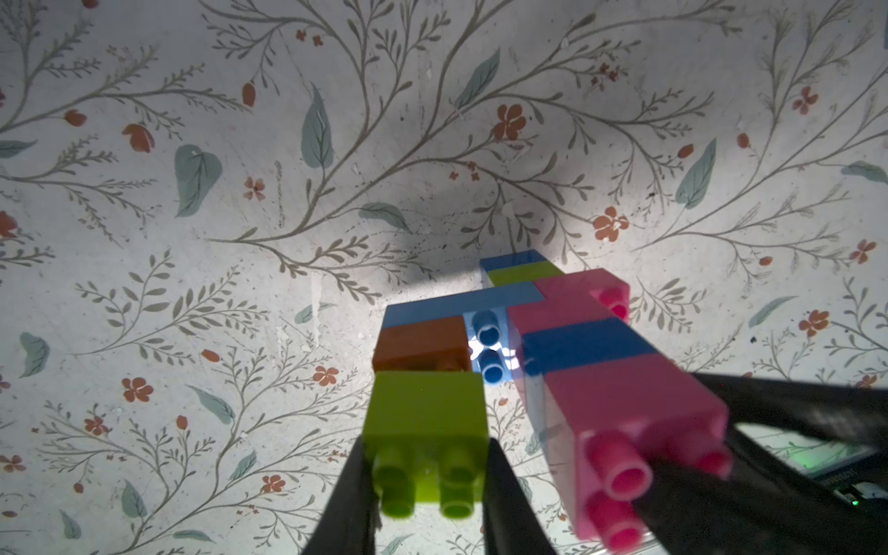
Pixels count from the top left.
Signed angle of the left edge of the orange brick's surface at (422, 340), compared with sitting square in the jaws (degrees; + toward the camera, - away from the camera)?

-7

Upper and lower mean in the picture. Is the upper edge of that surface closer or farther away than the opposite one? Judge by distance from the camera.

Farther away

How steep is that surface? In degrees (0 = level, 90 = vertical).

84°

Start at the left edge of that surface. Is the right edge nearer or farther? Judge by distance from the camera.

Nearer

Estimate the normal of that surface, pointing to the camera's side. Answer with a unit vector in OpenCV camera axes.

x=-0.13, y=-0.89, z=-0.44

